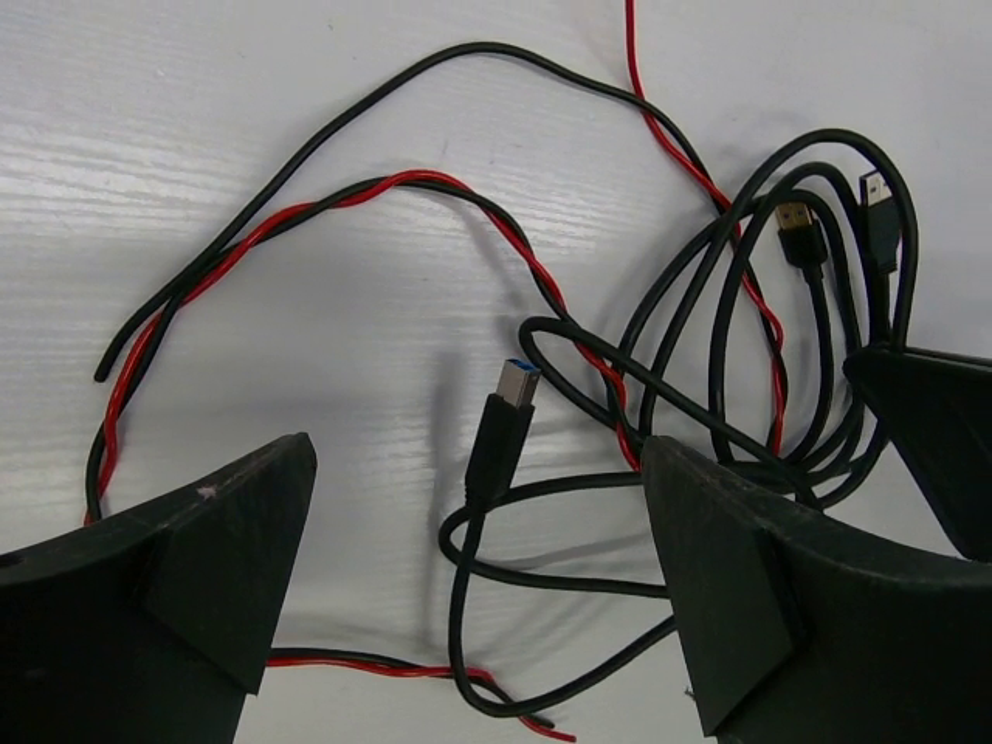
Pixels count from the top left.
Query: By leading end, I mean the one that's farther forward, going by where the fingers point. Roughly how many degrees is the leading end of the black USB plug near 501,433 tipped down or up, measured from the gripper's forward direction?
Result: 59 deg up
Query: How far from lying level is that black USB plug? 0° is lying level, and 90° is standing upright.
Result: 13 deg
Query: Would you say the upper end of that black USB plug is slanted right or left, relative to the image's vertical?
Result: right
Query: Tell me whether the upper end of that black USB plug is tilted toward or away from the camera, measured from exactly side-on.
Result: toward
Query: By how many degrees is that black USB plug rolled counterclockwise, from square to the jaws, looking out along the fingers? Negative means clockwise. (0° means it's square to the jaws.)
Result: -19
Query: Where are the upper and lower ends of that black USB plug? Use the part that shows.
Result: 524,362 and 477,505
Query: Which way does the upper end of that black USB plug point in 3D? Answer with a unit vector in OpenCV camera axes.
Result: x=0.28, y=-0.90, z=-0.32
